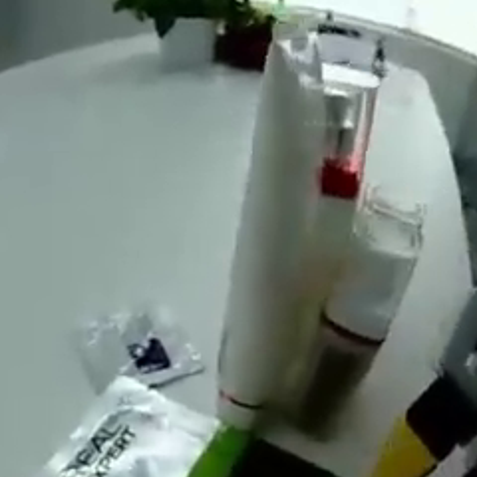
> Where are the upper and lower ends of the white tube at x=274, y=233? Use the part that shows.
x=291, y=40 and x=236, y=426
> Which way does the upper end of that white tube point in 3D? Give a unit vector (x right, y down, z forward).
[0.08, -0.81, -0.58]
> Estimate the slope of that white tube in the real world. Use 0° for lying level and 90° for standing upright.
88 deg
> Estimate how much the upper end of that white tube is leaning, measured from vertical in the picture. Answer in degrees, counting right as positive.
8
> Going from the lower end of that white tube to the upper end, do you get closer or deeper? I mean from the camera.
Closer
